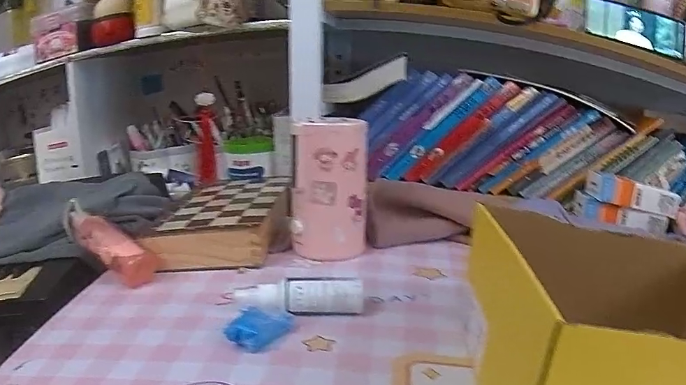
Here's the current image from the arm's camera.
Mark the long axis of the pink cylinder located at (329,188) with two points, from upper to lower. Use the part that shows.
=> (331,117) and (327,260)
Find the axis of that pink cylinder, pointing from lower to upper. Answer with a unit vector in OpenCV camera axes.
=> (0.04, -0.97, -0.23)
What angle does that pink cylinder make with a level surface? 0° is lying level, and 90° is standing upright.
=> 89°.
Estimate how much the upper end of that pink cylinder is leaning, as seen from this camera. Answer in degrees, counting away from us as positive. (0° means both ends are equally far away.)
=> -13
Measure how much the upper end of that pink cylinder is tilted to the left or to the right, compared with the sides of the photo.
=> 2° right.
